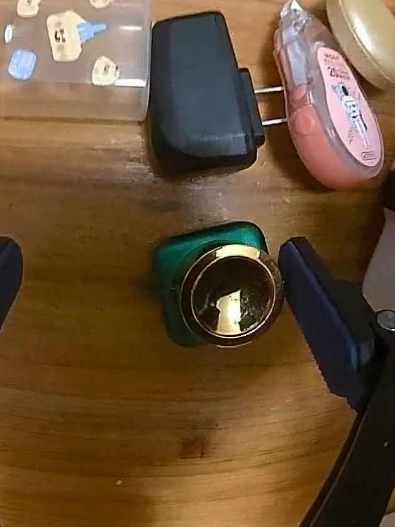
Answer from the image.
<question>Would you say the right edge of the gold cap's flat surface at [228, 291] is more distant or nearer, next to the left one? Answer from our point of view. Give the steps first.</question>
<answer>Normal (right, down, forward): (0.07, 0.06, -1.00)
Result: more distant</answer>
